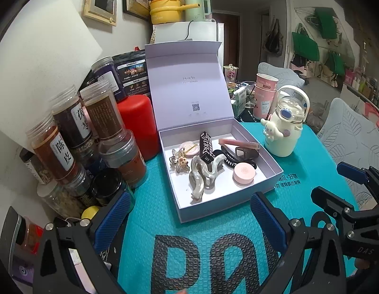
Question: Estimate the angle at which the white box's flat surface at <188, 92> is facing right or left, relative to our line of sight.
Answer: Right by 12°.

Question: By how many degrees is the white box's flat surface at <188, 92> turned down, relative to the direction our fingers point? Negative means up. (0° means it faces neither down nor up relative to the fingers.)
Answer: -13

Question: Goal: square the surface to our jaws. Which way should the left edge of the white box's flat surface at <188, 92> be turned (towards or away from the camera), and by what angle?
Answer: Turn it away from the camera by 11°.

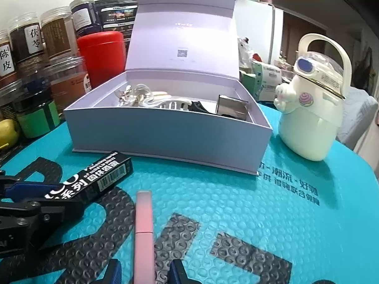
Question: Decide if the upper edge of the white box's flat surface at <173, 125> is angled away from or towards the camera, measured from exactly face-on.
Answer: Towards.

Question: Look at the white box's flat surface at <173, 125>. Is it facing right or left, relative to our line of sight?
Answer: Left.

